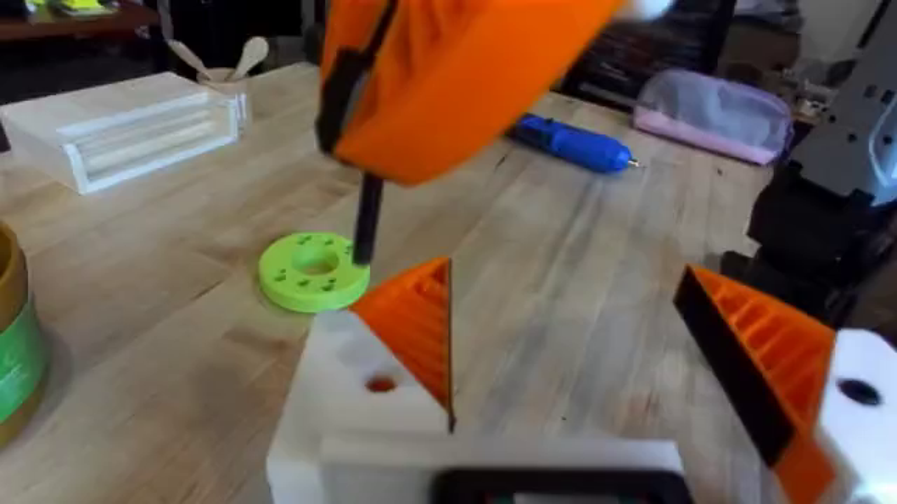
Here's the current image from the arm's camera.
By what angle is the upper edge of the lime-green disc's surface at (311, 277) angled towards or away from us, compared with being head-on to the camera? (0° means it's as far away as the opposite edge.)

Away from us by 51 degrees.

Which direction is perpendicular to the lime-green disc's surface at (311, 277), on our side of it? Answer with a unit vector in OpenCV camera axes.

(0.10, -0.80, -0.59)

